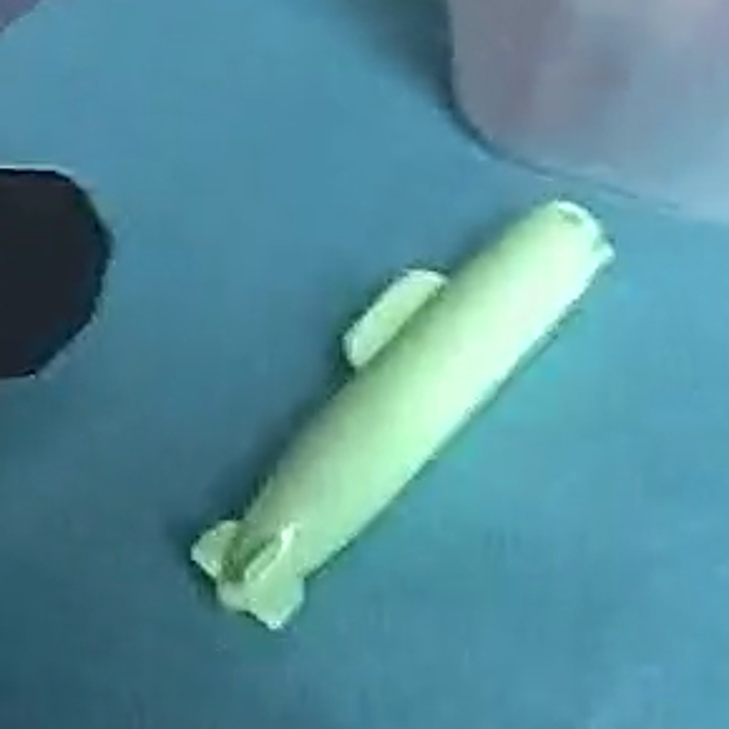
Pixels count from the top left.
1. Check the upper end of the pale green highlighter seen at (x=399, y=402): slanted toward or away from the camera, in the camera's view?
away
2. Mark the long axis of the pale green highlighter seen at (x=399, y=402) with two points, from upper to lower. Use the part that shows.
(x=580, y=205) and (x=224, y=604)
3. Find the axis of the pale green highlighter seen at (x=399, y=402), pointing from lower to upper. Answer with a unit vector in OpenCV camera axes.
(0.62, -0.68, 0.40)
